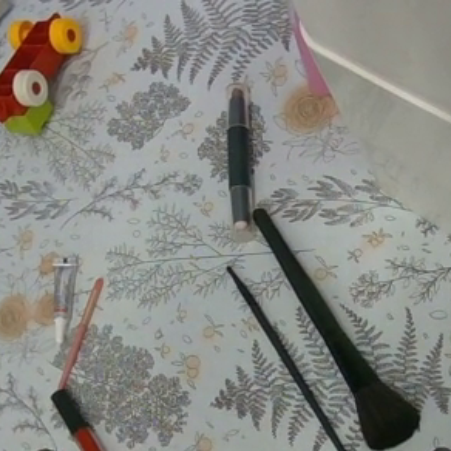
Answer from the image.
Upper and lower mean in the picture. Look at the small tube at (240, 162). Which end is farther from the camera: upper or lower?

upper

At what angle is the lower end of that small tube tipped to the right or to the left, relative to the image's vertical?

right by 3 deg

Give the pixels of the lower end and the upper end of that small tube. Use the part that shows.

(243, 235) and (236, 84)

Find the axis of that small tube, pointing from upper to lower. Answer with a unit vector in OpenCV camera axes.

x=0.03, y=0.89, z=-0.45

